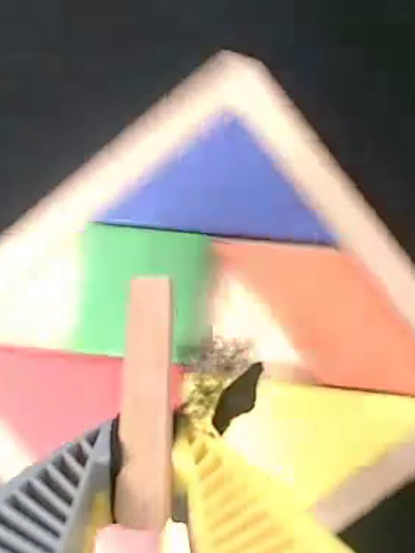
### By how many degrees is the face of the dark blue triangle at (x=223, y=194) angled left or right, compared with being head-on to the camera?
Right by 1°.

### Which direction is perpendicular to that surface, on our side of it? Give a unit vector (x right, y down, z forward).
[0.00, -0.05, -1.00]

